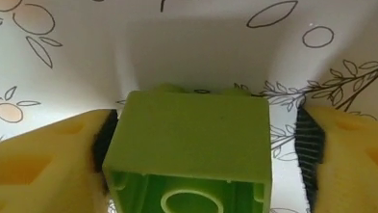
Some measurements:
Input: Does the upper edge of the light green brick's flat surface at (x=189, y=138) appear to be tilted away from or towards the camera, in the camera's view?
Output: Away
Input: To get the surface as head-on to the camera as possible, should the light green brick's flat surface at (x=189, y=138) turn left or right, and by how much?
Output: Turn it 5° right
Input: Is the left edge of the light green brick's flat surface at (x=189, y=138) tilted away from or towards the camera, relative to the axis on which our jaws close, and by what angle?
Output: 2° away
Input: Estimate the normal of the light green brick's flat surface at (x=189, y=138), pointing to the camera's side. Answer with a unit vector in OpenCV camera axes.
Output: (-0.08, -0.56, -0.82)
